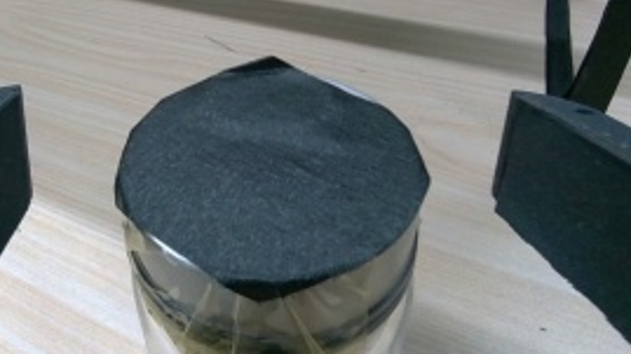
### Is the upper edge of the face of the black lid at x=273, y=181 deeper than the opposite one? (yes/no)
Yes.

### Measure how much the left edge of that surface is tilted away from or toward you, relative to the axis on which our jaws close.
5° away.

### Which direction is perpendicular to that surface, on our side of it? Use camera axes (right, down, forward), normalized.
x=0.04, y=-0.68, z=-0.73

